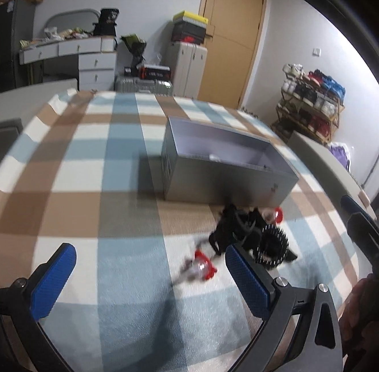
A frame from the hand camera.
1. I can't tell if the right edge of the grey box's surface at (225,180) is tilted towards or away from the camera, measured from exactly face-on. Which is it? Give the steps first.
Normal (right, down, forward): (0.17, 0.68, -0.71)
Result: away
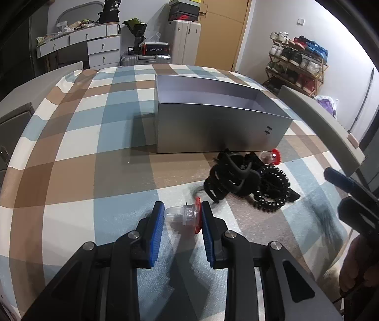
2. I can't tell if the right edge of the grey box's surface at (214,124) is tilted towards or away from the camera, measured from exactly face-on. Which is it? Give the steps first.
Normal (right, down, forward): (0.21, 0.73, -0.65)
Result: away
